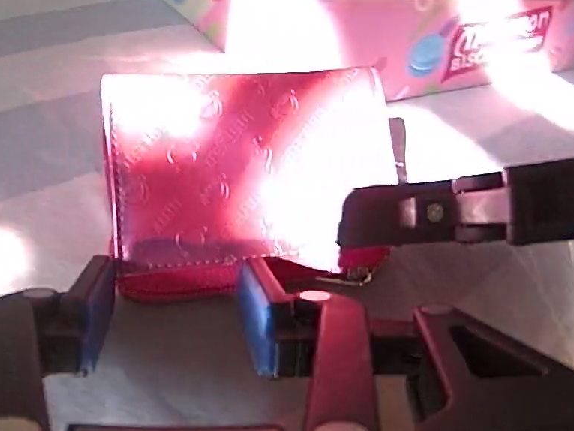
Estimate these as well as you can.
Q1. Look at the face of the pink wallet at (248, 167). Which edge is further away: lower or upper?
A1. Upper.

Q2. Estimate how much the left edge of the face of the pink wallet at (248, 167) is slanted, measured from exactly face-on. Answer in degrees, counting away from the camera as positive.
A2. -18

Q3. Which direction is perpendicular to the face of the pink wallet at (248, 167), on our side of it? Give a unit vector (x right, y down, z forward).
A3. x=0.37, y=-0.20, z=-0.91

